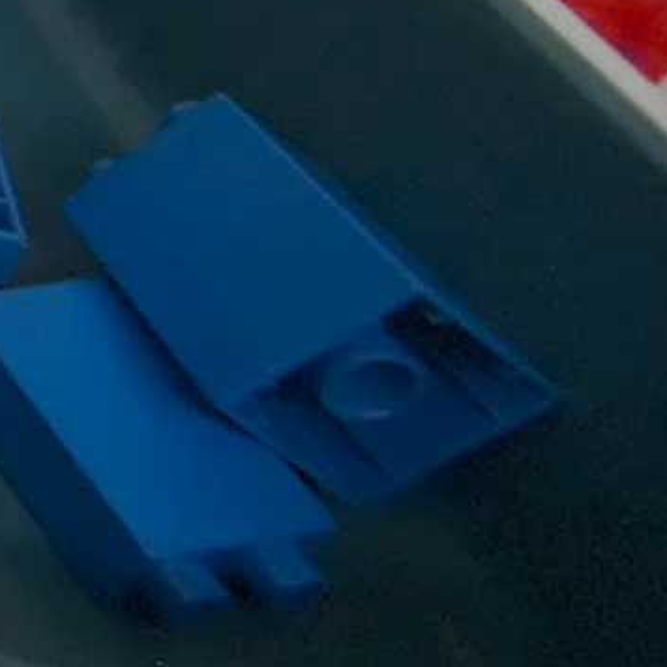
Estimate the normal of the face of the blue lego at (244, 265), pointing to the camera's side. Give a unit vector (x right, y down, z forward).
[-0.42, -0.29, -0.86]
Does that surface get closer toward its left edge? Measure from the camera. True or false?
False
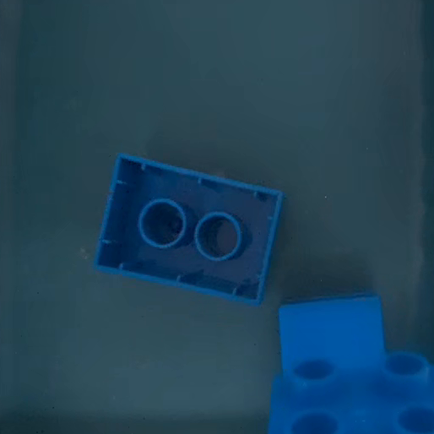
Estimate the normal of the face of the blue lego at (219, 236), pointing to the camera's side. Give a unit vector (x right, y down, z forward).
[-0.18, -0.02, -0.98]
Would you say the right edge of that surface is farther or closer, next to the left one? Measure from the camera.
Closer
